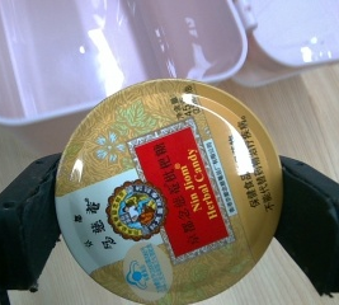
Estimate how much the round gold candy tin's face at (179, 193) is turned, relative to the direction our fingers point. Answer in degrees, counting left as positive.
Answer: -2
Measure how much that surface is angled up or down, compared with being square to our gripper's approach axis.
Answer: up by 16°
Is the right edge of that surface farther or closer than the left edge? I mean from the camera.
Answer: farther
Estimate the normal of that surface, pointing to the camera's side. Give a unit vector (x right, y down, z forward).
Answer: (0.14, 0.02, -0.99)
